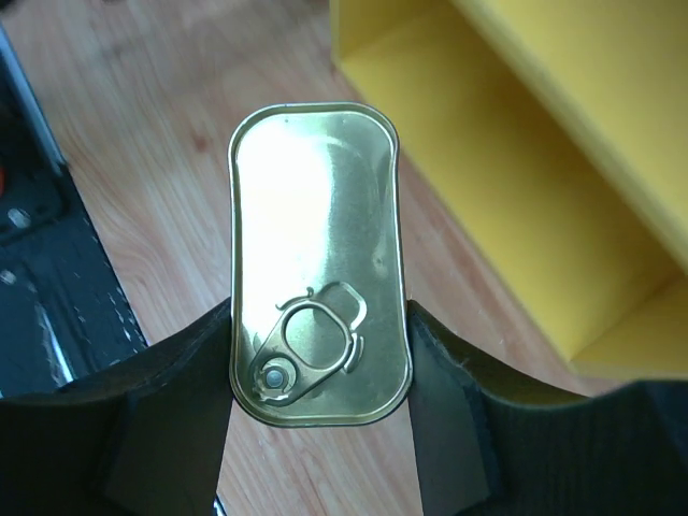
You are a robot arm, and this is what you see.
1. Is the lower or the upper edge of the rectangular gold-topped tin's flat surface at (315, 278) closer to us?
the lower edge
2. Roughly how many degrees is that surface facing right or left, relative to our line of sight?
4° left
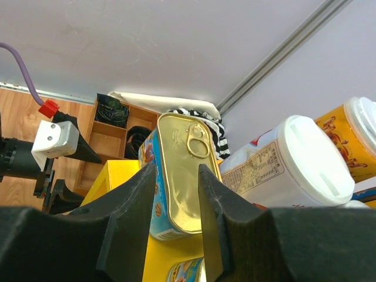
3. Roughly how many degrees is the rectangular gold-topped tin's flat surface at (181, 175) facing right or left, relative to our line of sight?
30° right
